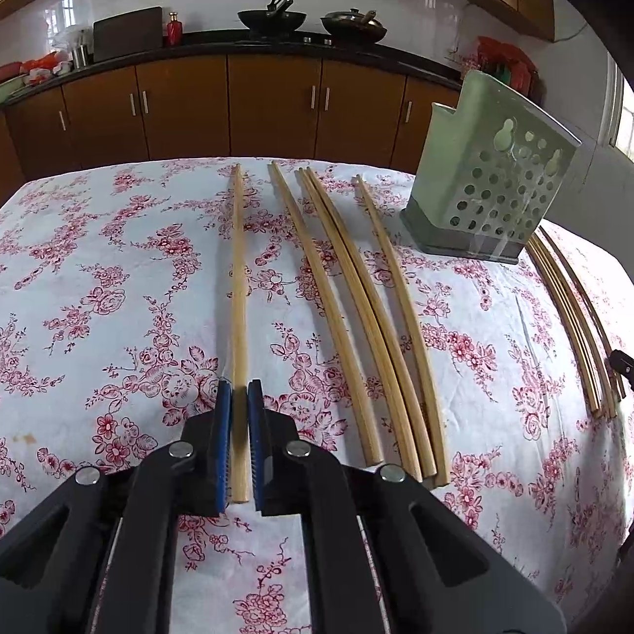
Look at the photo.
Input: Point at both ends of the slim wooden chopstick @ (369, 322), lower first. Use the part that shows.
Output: (413, 483) and (301, 168)
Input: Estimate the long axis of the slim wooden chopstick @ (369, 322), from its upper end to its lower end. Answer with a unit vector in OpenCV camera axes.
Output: [0.21, 0.79, -0.57]
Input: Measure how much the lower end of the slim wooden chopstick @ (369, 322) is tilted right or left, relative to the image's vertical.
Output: right by 20°
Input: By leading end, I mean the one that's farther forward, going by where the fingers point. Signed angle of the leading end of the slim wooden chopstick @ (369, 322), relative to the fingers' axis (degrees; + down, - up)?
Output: -37
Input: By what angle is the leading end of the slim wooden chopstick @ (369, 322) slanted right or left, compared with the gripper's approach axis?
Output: left by 4°
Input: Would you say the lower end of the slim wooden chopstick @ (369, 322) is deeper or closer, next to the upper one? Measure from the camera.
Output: closer
